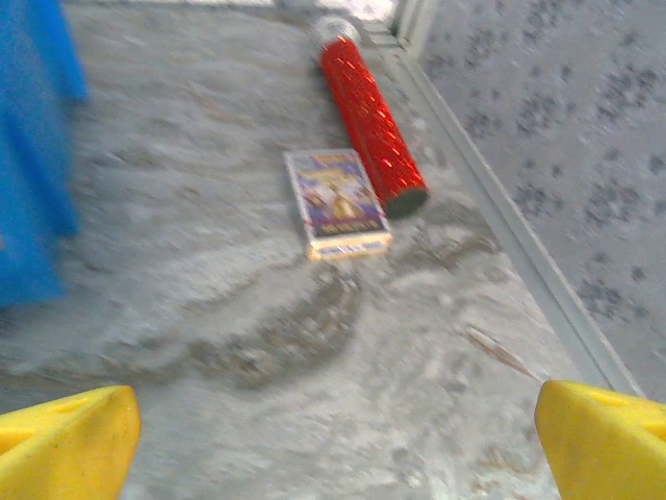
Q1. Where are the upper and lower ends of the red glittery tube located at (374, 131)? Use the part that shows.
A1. (330, 43) and (413, 212)

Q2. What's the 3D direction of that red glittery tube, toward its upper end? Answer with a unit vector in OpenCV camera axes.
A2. [-0.28, -0.83, 0.48]

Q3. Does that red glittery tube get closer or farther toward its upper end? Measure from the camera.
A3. Farther.

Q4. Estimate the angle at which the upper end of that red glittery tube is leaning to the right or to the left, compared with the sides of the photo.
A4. To the left by 26 degrees.

